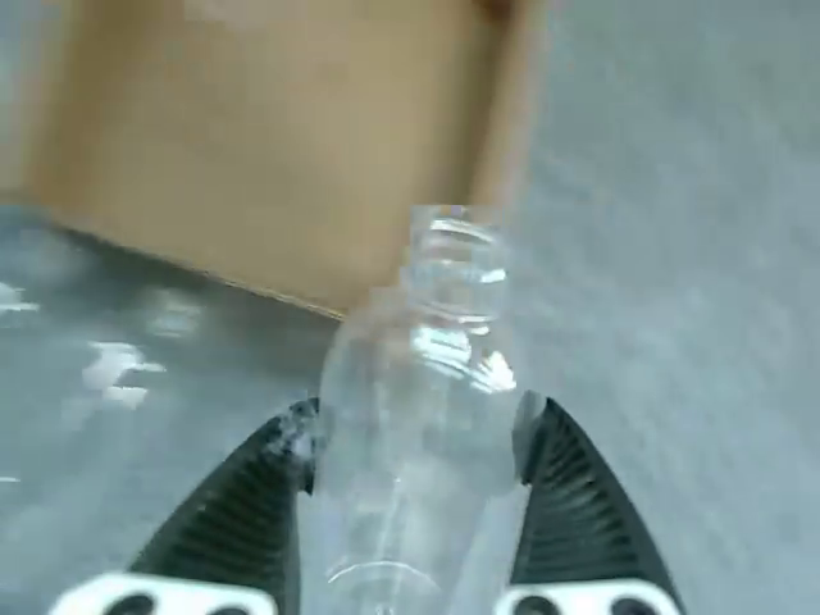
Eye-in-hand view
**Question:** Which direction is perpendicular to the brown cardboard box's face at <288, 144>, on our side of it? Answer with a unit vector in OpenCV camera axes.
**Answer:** (0.11, -0.05, -0.99)

